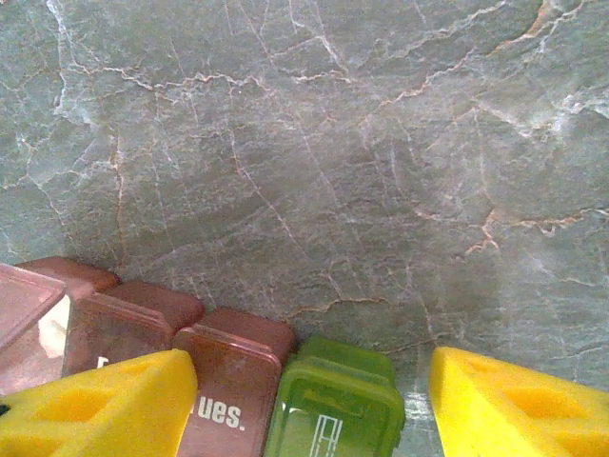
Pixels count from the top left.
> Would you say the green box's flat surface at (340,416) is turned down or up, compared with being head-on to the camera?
Down.
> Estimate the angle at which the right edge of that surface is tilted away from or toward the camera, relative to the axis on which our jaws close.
Toward by 7 degrees.
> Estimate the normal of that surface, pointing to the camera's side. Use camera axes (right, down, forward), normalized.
(-0.14, 0.12, -0.98)
